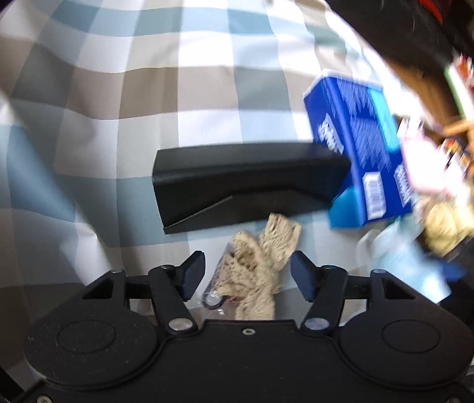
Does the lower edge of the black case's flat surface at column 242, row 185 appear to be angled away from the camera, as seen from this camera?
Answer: yes
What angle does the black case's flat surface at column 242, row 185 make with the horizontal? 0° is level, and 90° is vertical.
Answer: 52°
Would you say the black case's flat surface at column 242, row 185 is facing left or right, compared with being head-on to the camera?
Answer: right
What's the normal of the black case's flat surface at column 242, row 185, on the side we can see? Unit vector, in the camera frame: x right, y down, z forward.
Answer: x=0.25, y=0.70, z=-0.67
